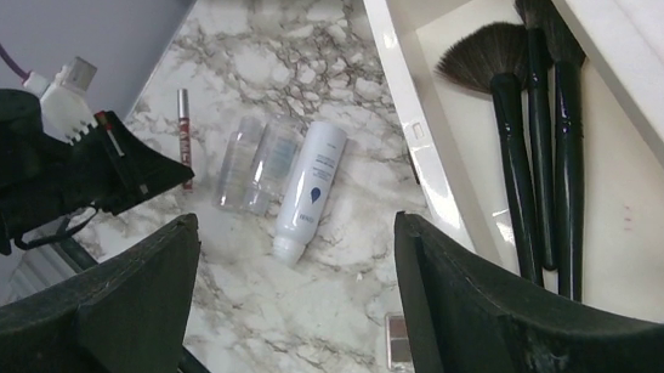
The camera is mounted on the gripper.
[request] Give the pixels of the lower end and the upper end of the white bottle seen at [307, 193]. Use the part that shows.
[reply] [282, 263] and [331, 124]
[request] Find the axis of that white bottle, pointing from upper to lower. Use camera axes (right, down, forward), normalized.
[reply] (-0.33, 0.94, -0.13)
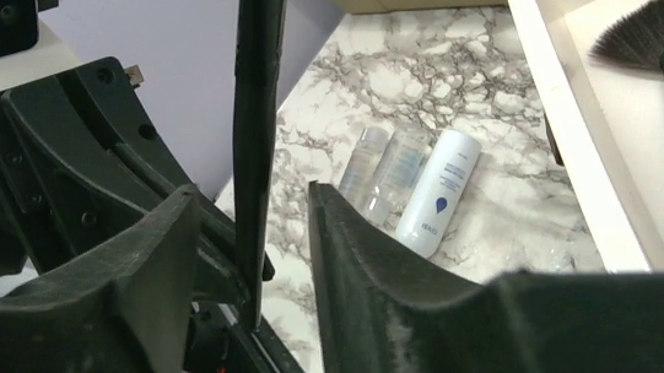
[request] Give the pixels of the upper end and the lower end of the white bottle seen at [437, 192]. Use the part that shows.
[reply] [462, 133] and [411, 251]
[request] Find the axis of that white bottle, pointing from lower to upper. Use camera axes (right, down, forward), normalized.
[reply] (0.43, -0.89, 0.15)
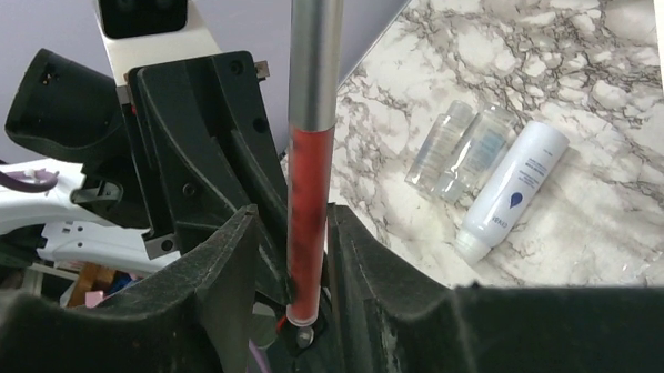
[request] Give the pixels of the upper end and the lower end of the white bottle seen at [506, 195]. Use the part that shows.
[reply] [551, 127] and [463, 259]
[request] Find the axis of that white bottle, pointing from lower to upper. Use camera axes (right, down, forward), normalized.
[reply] (0.53, -0.84, -0.11)
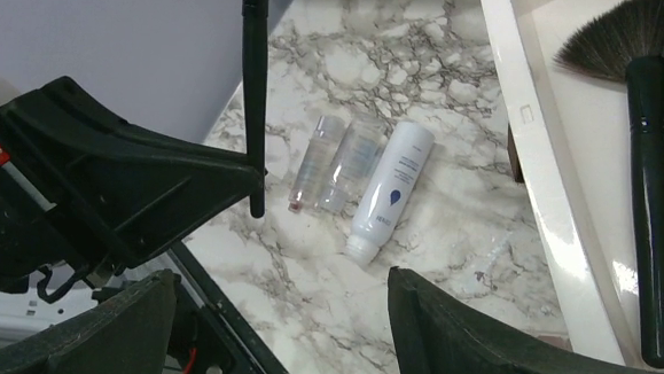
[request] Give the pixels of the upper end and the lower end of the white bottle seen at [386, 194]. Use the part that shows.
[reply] [418, 124] and [356, 262]
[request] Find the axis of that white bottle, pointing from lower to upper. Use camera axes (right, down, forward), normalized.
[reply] (0.41, -0.91, 0.11)
